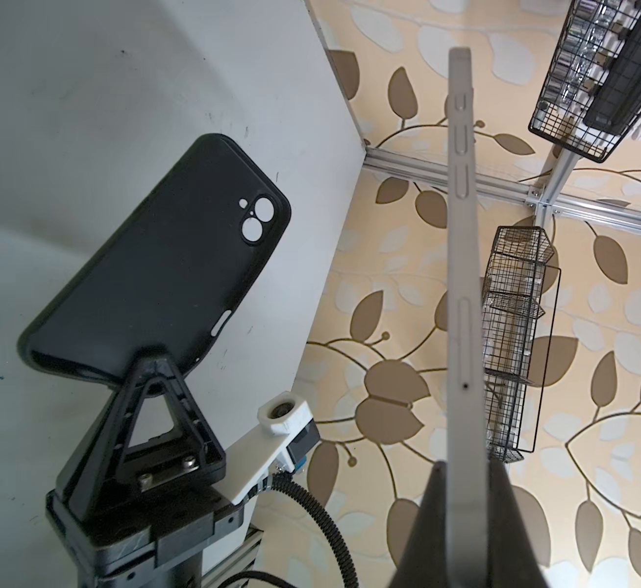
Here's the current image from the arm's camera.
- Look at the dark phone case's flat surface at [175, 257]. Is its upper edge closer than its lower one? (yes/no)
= yes
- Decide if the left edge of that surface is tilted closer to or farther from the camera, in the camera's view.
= closer to the camera
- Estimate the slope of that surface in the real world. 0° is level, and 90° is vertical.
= 28°
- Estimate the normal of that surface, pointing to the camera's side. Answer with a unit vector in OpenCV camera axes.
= (0.56, 0.40, -0.73)
